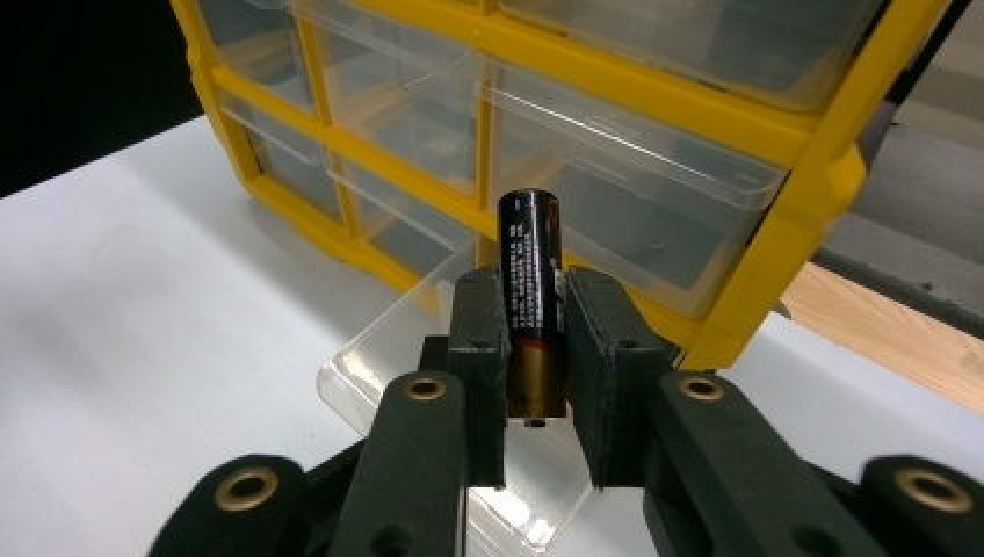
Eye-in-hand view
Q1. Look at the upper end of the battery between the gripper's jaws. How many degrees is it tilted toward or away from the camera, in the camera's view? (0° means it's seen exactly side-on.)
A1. Away from the camera by 24°.

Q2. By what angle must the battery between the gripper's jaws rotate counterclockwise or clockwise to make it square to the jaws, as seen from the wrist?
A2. Turn it clockwise by 2°.

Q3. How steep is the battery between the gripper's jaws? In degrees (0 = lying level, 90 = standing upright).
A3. 15°.

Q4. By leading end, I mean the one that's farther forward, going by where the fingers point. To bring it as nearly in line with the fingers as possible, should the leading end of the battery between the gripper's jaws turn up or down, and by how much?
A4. Turn it down by 46°.

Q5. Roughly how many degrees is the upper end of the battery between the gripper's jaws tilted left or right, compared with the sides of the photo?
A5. Left by 4°.

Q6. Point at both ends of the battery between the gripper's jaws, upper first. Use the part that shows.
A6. (525, 190) and (542, 425)

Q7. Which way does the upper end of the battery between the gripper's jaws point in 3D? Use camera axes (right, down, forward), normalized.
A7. x=-0.03, y=-0.90, z=0.44

